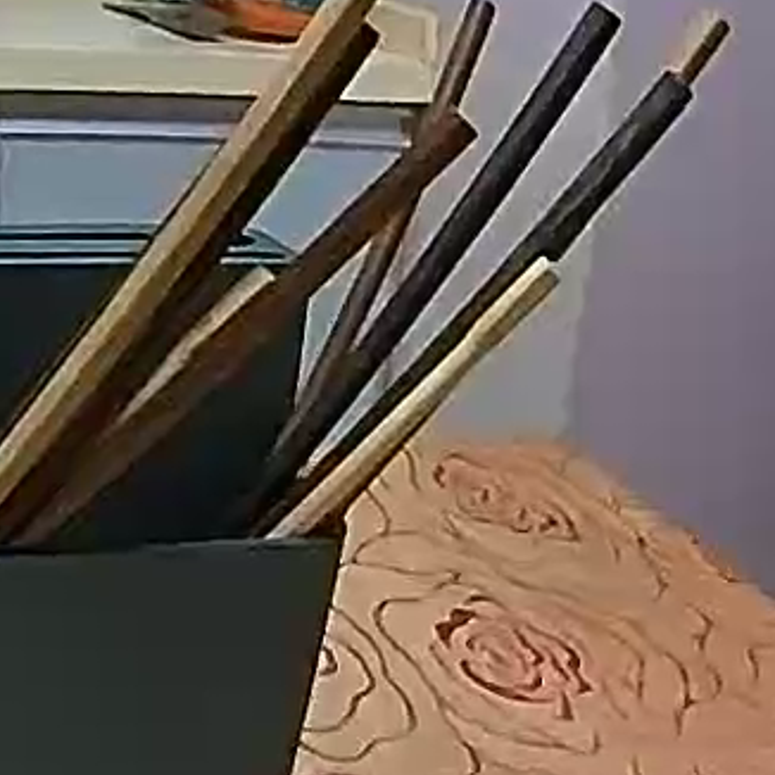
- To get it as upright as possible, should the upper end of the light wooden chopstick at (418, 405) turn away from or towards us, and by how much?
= Turn it 5 degrees towards us
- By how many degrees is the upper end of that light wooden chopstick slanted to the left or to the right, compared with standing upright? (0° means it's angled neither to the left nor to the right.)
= 34 degrees right
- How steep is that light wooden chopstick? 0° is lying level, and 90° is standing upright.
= 55 degrees
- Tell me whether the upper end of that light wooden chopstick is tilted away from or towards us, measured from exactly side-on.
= Towards
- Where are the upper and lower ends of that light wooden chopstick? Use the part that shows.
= (551, 260) and (280, 545)
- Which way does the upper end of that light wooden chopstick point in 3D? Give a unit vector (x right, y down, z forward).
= x=0.69, y=-0.69, z=-0.20
